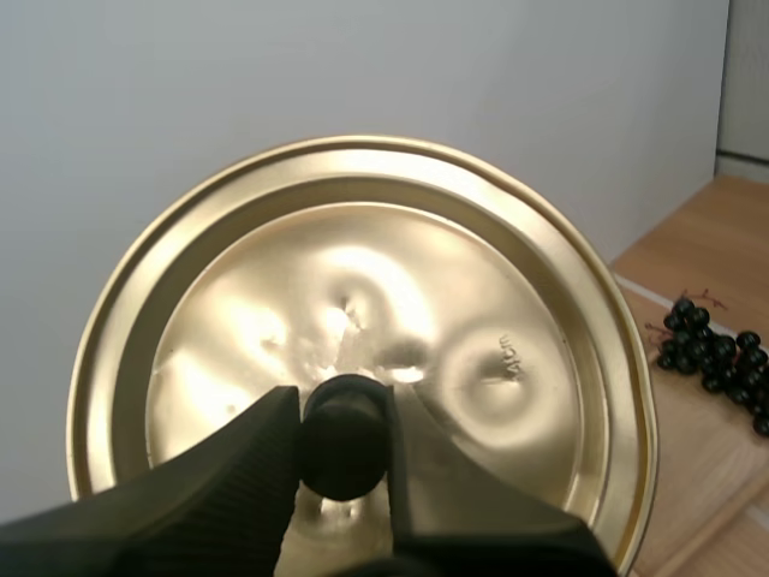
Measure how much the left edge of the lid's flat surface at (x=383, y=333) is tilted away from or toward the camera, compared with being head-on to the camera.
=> 7° away from the camera
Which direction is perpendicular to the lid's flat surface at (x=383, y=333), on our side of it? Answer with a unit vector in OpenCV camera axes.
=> [-0.12, -0.10, -0.99]
